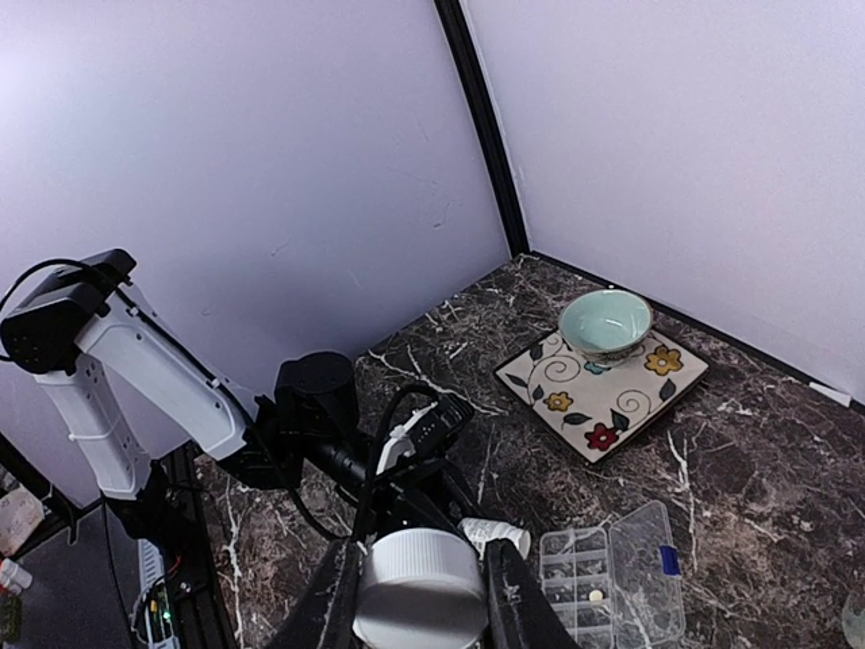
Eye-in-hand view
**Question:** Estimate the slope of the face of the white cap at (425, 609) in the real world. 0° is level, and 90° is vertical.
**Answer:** 71 deg.

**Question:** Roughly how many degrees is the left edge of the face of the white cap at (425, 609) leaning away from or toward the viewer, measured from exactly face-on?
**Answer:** 4 deg toward the viewer.

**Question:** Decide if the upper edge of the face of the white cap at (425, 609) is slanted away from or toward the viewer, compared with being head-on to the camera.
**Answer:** Toward the viewer.

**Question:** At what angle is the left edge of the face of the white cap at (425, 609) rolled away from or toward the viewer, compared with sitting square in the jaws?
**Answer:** 2 deg toward the viewer.

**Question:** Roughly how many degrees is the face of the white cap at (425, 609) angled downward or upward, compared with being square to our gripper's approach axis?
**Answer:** 11 deg upward.

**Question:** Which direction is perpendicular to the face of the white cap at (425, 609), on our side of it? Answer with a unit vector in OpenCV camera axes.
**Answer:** (0.06, 0.25, -0.97)

